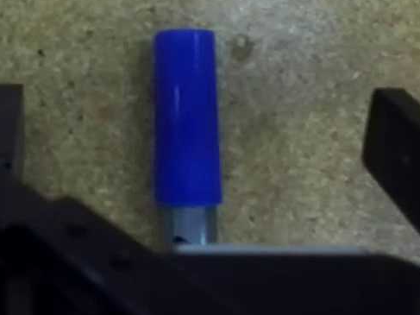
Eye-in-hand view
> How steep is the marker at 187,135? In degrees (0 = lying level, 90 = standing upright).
2°
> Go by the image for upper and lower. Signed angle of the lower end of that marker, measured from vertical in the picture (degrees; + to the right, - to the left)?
3
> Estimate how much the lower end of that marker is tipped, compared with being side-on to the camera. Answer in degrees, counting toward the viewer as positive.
-3
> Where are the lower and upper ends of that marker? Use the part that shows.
193,247 and 181,29
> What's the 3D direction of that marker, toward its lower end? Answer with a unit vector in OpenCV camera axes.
x=0.04, y=1.00, z=0.08
